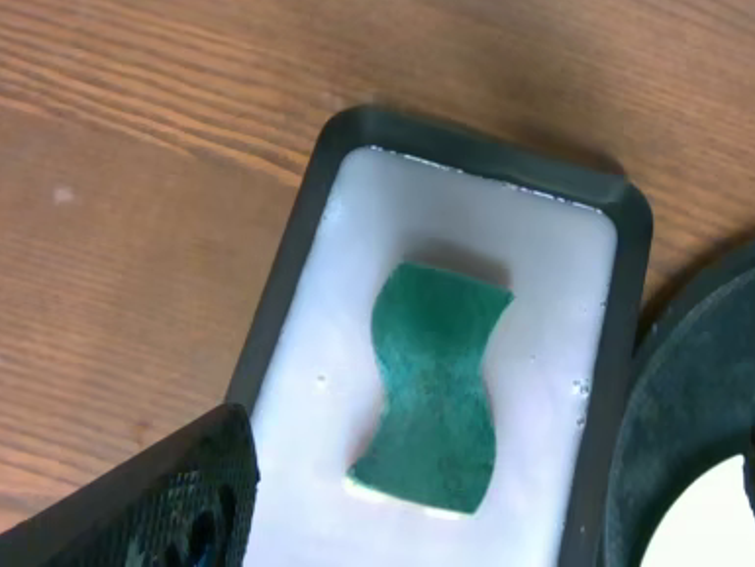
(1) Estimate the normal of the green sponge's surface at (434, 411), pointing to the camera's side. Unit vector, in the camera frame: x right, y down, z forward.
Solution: (-0.03, -0.24, -0.97)
